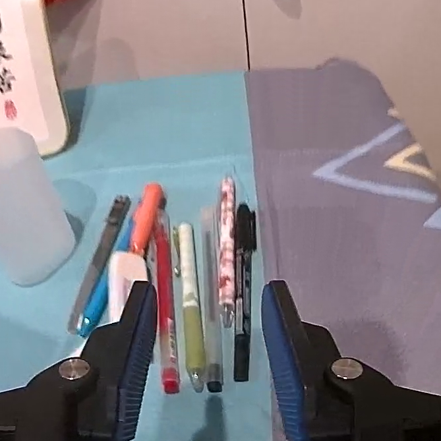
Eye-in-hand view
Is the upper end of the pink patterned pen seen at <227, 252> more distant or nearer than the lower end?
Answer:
More distant
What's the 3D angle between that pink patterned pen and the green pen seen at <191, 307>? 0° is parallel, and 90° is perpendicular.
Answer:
7 deg
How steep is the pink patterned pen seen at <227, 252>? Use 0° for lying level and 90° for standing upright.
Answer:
1 deg
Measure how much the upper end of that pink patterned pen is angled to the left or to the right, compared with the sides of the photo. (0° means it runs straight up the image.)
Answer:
0 deg
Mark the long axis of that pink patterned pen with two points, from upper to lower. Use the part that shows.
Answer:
<227, 176> and <226, 327>
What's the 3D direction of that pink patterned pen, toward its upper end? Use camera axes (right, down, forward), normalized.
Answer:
(0.01, -0.73, 0.68)
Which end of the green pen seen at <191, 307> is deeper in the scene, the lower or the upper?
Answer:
The upper end
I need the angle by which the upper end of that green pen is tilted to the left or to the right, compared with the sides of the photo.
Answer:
To the left by 4 deg
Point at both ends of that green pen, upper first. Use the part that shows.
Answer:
<185, 222> and <198, 391>
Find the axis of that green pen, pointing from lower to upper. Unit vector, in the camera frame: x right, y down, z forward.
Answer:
(-0.11, -0.71, 0.70)
